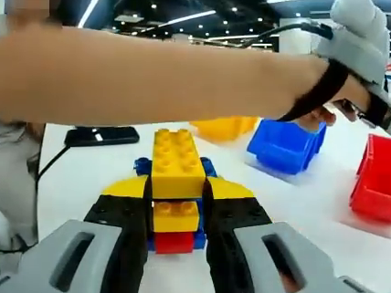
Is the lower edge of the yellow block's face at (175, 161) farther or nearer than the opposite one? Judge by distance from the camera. Nearer.
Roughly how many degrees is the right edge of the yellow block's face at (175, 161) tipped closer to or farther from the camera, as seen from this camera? 2° farther from the camera.
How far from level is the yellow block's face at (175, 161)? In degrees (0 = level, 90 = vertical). 7°.
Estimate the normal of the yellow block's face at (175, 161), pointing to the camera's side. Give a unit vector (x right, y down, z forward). [0.06, -0.84, -0.54]
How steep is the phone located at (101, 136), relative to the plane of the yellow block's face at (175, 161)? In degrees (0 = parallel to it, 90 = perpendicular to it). 4°.
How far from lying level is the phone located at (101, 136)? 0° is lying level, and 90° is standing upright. 1°.
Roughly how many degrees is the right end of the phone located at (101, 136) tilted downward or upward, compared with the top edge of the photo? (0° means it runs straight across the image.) 2° upward.
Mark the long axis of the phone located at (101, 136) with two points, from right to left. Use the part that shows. (139, 134) and (64, 136)
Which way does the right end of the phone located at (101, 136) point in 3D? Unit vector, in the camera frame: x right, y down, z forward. [0.89, -0.13, 0.44]
